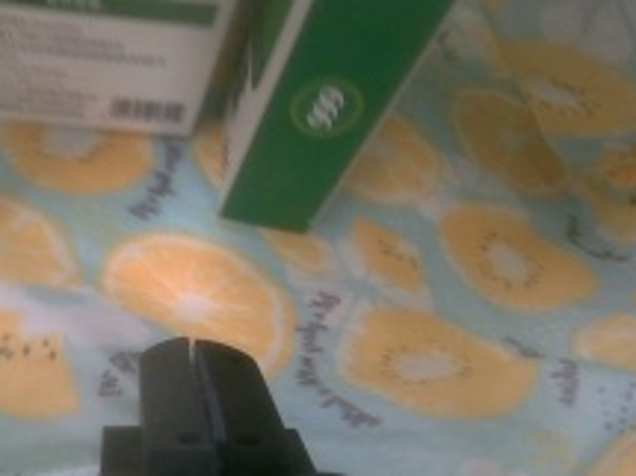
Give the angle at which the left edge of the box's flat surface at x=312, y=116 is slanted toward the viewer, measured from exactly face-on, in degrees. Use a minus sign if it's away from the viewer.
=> 3
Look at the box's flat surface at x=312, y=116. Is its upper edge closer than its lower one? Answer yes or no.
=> yes
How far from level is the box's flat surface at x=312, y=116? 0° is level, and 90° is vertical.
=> 87°
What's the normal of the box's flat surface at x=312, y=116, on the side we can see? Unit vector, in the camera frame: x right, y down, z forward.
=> x=0.04, y=0.77, z=-0.64
